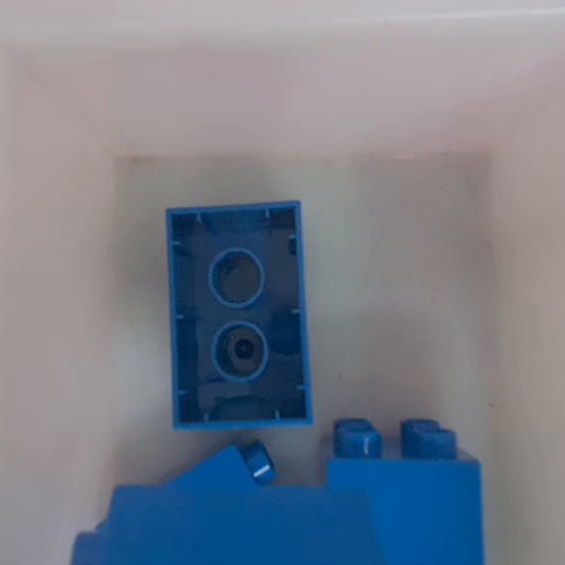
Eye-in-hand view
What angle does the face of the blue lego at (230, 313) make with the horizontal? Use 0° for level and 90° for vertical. 3 degrees
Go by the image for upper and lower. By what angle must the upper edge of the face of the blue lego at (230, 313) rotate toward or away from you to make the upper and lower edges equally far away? 0 degrees
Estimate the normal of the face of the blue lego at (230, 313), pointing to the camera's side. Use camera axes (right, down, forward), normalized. [-0.05, -0.04, -1.00]
